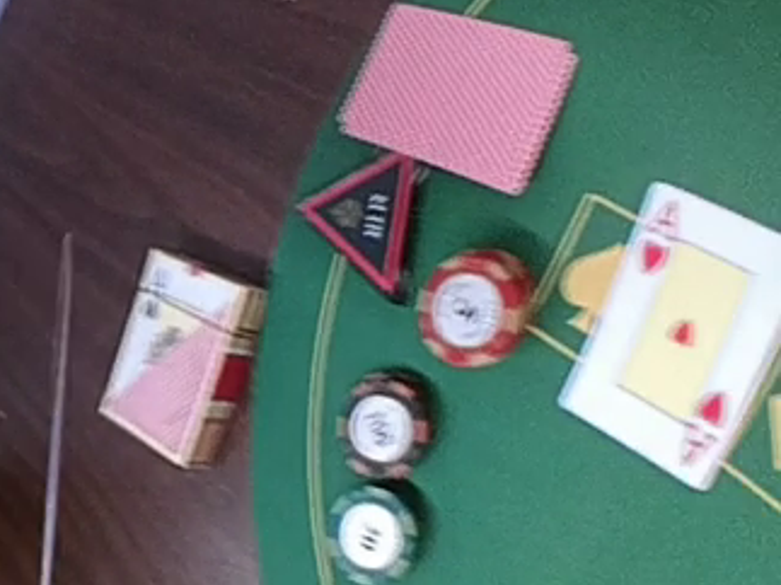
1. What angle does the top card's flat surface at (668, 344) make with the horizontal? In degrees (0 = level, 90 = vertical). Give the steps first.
Normal (right, down, forward): (-0.48, -0.14, -0.87)
Up: (-0.49, -0.14, -0.86)
Result: 1°.
